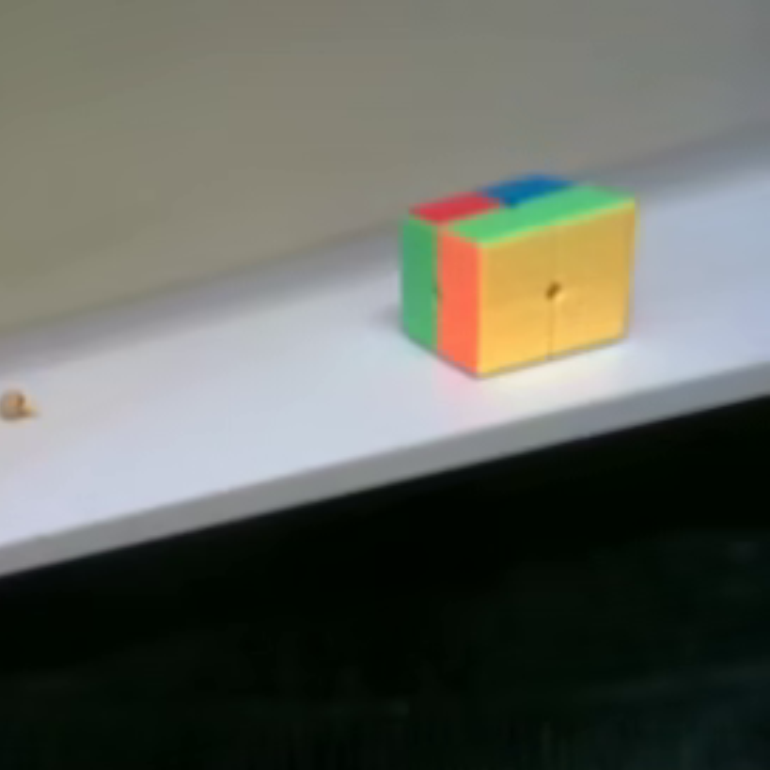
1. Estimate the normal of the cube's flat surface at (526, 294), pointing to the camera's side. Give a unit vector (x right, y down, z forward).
[0.44, 0.40, -0.80]
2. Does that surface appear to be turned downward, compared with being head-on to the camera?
Yes
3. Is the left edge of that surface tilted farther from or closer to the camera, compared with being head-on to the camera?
Closer to the camera
